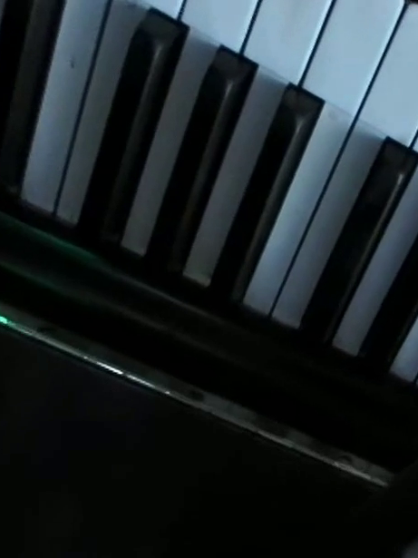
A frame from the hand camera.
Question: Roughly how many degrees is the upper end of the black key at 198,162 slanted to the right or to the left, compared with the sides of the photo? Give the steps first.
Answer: Ends: upper 236,53; lower 161,269
Result: 19° to the right

